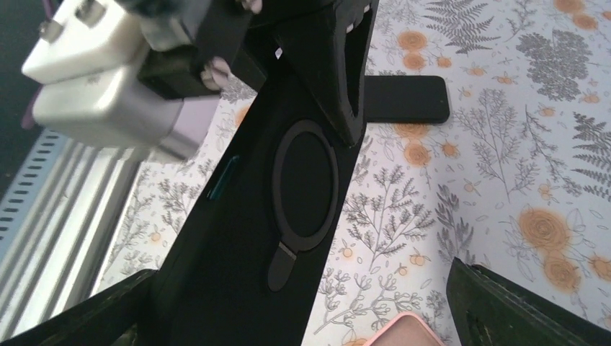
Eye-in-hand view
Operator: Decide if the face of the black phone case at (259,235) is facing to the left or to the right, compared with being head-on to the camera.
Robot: Right
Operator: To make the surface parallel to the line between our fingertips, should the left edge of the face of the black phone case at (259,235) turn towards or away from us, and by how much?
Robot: Turn it away from us by 58 degrees
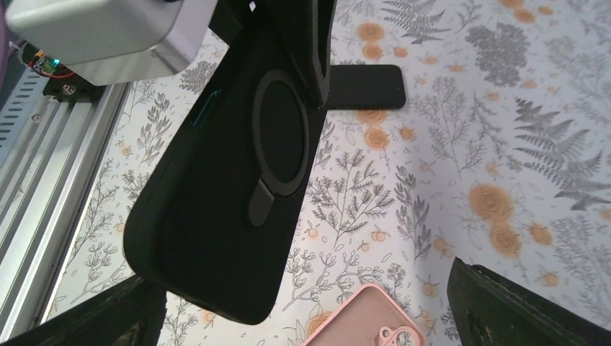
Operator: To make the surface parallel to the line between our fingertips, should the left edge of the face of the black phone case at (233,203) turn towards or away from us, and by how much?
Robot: Turn it away from us by 68 degrees
